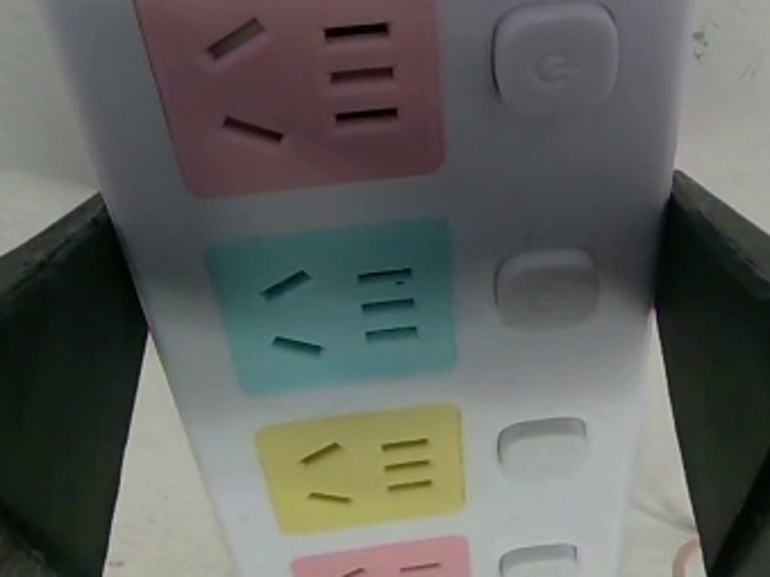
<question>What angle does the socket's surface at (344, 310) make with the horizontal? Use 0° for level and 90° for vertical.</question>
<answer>0 degrees.</answer>
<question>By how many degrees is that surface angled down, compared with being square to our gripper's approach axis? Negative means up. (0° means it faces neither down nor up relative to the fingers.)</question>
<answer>-15</answer>
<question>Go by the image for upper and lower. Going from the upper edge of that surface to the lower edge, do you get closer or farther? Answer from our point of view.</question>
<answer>Farther.</answer>
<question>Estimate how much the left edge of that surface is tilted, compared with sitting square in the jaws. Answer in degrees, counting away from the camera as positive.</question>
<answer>-6</answer>
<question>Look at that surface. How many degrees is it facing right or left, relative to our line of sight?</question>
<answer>2 degrees right.</answer>
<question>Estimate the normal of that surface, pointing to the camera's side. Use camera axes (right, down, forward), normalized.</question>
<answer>(0.05, 0.75, -0.66)</answer>
